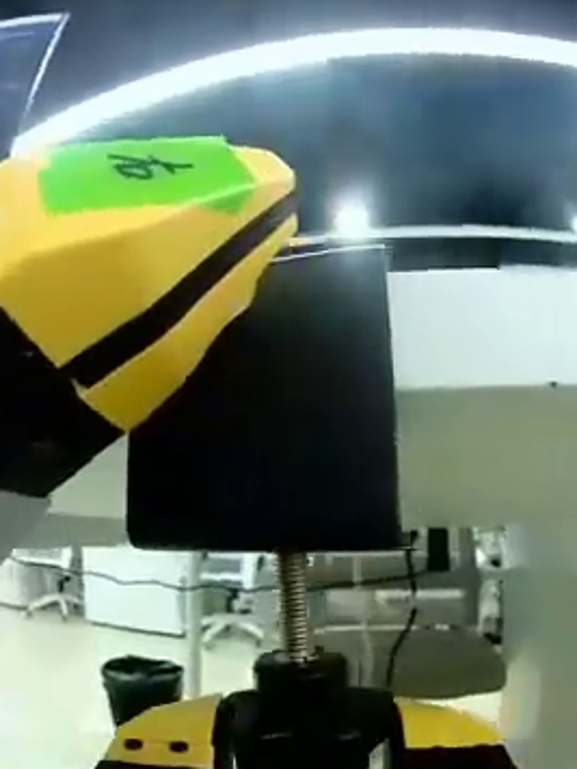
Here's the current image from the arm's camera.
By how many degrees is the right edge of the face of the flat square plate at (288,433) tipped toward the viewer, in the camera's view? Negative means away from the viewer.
15
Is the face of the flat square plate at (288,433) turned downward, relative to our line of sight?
no
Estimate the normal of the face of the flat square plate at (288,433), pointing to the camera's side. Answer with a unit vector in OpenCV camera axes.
(-0.25, -0.29, -0.92)
